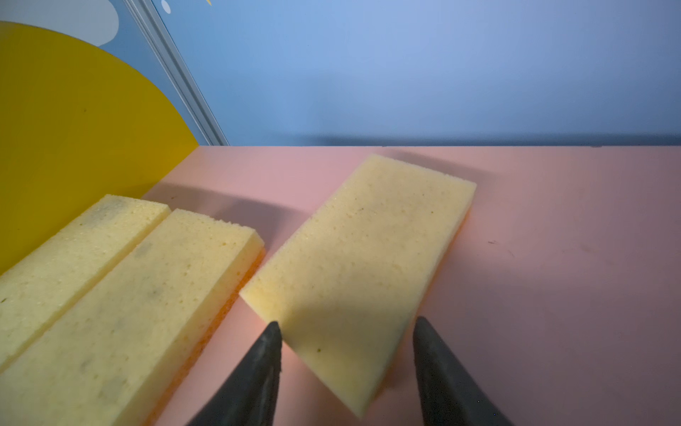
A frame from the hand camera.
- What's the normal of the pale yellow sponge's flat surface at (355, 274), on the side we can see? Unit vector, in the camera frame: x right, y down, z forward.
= [-0.13, -0.64, -0.75]
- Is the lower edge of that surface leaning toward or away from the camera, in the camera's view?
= toward the camera
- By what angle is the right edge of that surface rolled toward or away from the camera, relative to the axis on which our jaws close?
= toward the camera by 8°
